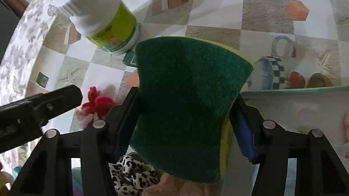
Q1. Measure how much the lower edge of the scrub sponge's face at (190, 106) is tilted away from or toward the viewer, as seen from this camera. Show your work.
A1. Normal (right, down, forward): x=-0.35, y=0.32, z=-0.88
Result: 23° away.

